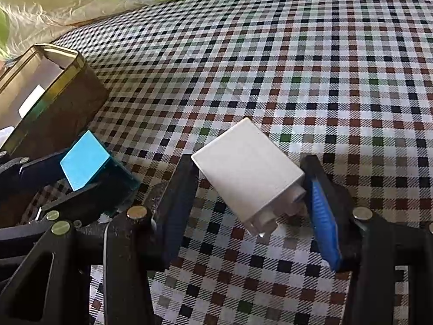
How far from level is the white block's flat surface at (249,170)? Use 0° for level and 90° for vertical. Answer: 6 degrees
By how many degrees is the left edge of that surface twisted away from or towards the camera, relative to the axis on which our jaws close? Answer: 9 degrees away from the camera
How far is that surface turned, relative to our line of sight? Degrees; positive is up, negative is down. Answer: 24
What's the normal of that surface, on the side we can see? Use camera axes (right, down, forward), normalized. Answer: x=-0.25, y=-0.43, z=-0.87
